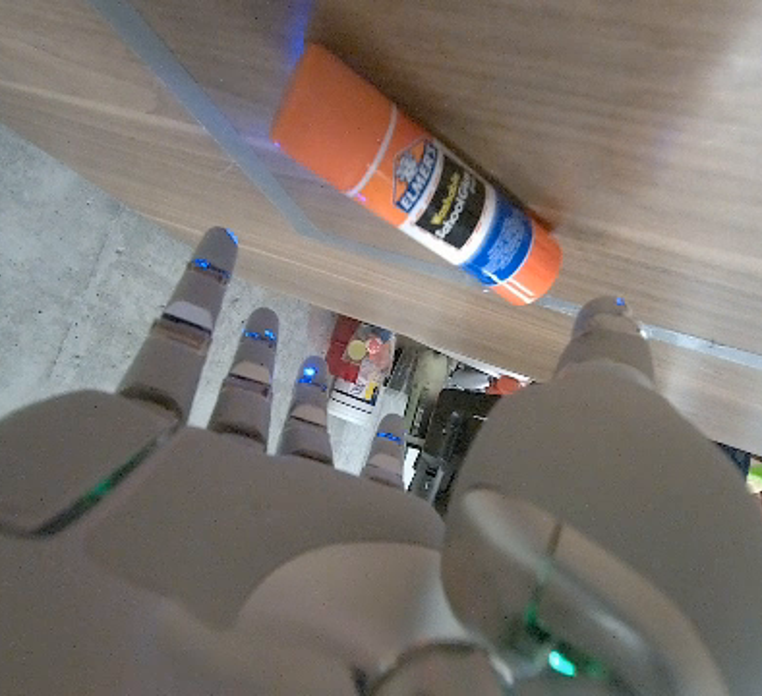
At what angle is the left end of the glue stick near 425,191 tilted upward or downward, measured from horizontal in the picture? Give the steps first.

Ends: left 287,86; right 551,285
Result: 37° upward.

